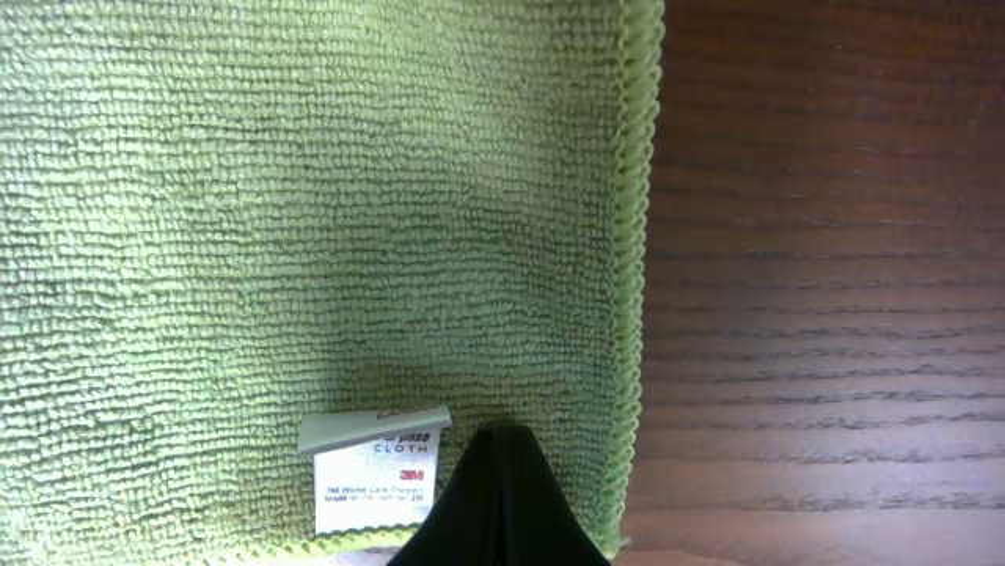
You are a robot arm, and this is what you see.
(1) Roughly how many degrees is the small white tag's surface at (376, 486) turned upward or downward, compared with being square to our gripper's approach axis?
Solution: up by 8 deg
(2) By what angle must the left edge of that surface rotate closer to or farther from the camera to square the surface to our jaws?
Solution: turn it farther from the camera by 8 deg
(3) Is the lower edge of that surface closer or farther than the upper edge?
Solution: farther
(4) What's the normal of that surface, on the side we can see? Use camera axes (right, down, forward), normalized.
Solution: (0.14, 0.29, -0.94)
